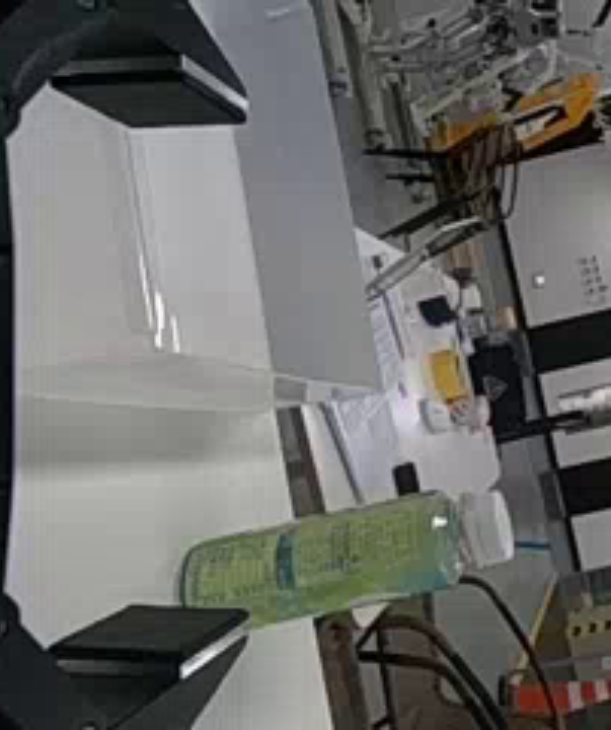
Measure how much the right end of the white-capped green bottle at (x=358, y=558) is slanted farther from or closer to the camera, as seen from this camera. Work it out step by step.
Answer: Ends: right (x=511, y=528); left (x=181, y=592)
Axis, left to right (right, down, forward): x=0.93, y=-0.18, z=-0.32
Result: 18 deg closer to the camera
